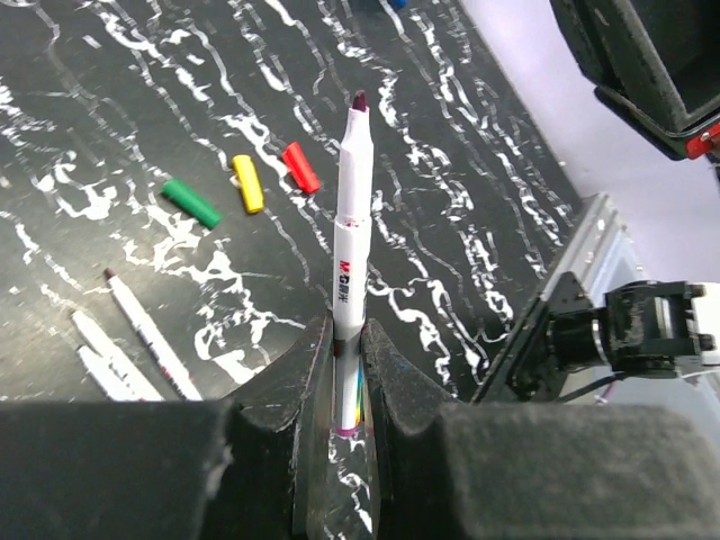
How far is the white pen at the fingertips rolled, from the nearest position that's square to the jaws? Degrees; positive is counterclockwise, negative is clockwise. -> -3
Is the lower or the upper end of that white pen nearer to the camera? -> upper
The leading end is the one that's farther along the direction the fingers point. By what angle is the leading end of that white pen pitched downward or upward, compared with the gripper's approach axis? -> 68 deg up
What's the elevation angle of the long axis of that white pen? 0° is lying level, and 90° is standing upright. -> 37 deg
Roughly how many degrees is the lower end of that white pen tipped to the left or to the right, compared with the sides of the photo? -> 3 deg left
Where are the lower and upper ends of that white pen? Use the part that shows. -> 344,435 and 360,91
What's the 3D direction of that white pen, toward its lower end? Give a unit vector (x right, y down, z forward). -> [-0.05, 0.89, 0.46]
